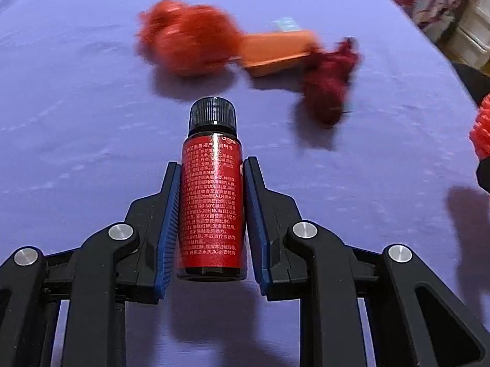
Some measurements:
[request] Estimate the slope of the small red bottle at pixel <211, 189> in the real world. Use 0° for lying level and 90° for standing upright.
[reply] 3 degrees.
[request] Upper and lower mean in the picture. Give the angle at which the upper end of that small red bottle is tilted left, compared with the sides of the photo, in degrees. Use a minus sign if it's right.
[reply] -1
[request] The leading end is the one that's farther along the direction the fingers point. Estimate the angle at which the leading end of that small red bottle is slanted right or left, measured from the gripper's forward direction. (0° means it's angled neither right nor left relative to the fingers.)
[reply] Right by 1 degree.
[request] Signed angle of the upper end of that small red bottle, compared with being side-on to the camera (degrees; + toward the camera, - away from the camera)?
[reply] -25
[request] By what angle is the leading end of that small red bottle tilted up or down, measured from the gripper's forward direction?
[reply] Up by 34 degrees.
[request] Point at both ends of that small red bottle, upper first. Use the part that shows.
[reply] <212, 96> and <210, 280>
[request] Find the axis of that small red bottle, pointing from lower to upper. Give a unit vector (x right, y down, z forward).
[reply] x=-0.04, y=-0.91, z=0.41
